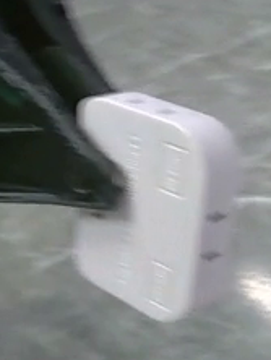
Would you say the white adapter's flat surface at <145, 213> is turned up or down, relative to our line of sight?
Down.

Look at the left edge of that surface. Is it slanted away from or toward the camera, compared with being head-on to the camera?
Away.

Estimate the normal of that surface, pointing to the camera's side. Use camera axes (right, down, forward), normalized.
x=-0.68, y=0.18, z=-0.71

